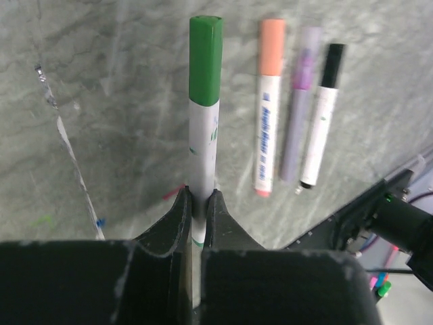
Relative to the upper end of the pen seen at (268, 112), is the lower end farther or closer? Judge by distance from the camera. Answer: farther
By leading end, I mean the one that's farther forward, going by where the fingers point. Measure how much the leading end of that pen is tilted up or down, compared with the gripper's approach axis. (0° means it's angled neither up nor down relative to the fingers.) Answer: 71 degrees up
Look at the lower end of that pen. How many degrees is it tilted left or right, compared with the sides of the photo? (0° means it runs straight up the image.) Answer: 4 degrees left
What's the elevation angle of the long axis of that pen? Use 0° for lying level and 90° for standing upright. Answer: 0 degrees
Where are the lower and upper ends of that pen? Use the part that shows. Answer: (262, 196) and (274, 19)
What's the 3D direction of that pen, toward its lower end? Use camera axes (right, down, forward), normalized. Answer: [0.03, 0.86, 0.52]
